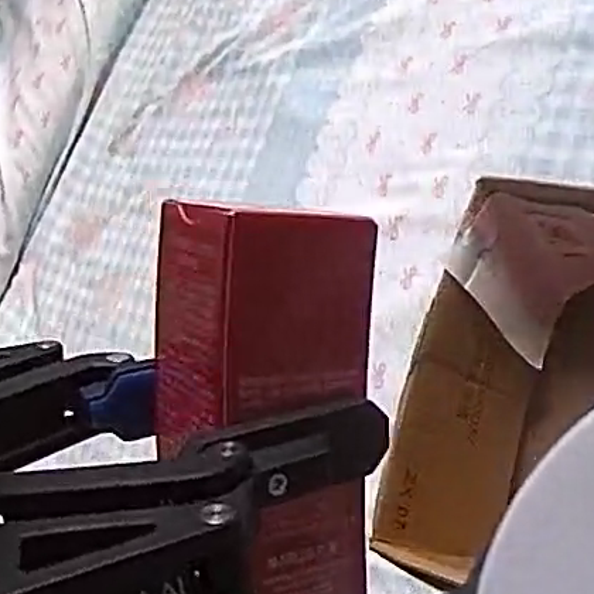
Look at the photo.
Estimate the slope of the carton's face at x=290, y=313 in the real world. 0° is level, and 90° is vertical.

74°

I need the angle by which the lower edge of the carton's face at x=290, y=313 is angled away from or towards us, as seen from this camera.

6° away

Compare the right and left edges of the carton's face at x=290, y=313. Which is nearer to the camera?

left

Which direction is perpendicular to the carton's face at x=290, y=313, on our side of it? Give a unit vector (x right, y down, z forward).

[0.46, 0.08, -0.88]

